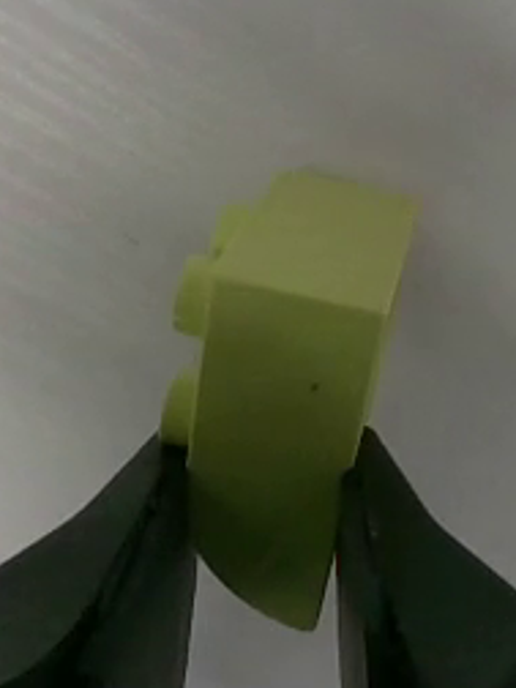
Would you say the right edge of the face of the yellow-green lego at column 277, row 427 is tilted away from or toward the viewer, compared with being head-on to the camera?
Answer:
toward
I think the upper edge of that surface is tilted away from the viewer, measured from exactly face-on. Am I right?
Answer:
no
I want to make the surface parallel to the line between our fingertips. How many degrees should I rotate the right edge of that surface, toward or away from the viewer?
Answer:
turn it away from the viewer by 8 deg
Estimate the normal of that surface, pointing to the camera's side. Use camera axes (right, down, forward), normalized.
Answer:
x=-0.18, y=0.51, z=-0.84
